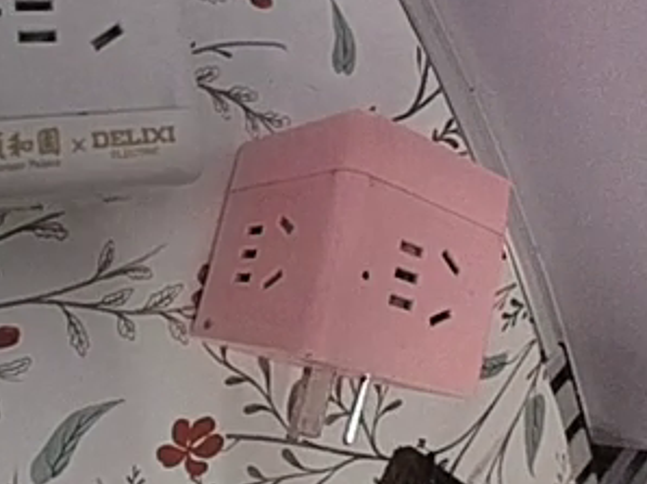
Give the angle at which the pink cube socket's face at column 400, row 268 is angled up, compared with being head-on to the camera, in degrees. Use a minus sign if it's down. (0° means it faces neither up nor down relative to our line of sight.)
1
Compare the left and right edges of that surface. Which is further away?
right
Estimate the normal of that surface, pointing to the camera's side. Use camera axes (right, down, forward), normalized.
[0.60, -0.04, -0.80]
